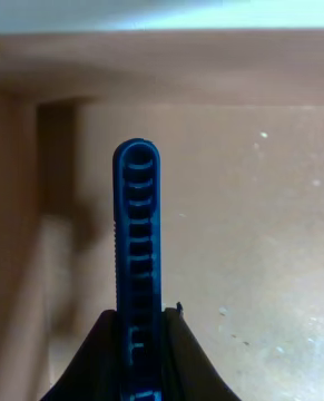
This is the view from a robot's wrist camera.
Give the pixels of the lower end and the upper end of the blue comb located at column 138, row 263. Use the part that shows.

column 141, row 400 and column 136, row 139

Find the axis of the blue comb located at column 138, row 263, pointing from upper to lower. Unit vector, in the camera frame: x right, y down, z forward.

x=0.02, y=1.00, z=0.03

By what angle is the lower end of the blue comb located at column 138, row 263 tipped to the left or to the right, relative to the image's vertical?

Right by 1 degree

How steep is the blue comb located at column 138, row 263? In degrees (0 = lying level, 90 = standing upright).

6 degrees

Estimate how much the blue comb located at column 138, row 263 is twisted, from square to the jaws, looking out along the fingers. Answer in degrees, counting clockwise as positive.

-2

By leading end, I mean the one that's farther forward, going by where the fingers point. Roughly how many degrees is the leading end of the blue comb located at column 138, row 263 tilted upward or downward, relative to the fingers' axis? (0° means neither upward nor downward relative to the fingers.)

Up by 66 degrees

